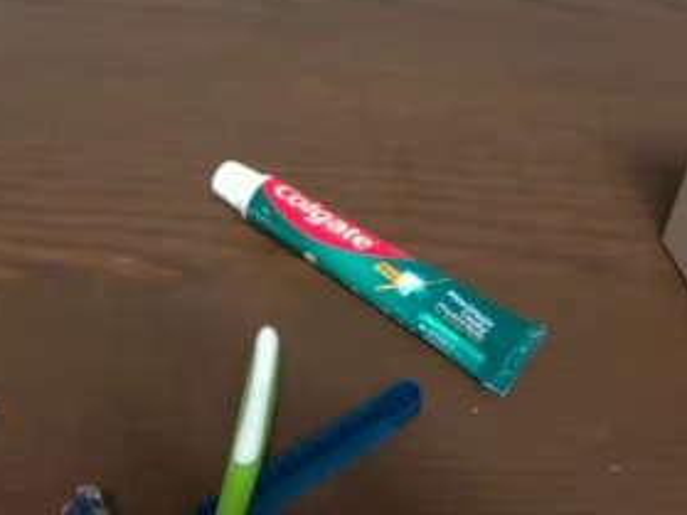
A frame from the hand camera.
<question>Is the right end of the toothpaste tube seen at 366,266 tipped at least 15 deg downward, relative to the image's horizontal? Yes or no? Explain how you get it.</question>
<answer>Ends: right 525,367; left 217,170
Result: yes</answer>
